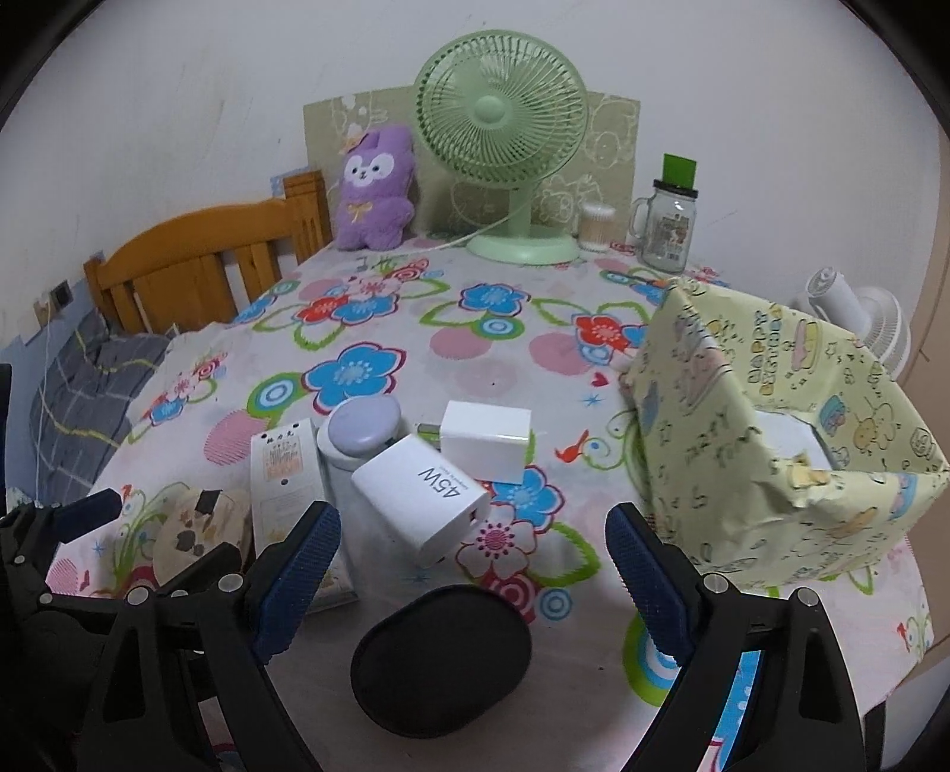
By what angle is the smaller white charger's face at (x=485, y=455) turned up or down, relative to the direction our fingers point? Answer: down by 22 deg
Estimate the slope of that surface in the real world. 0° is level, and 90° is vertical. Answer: 85 deg
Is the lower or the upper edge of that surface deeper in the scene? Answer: lower
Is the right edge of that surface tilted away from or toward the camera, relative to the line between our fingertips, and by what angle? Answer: toward by 7 deg
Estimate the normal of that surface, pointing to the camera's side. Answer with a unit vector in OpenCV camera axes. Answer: (-0.11, 0.55, -0.83)
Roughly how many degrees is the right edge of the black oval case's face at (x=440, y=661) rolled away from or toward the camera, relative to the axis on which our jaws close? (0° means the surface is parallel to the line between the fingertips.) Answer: toward by 3 deg
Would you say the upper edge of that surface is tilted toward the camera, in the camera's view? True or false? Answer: false
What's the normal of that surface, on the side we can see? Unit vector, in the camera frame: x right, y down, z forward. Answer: (-0.04, -0.81, -0.59)
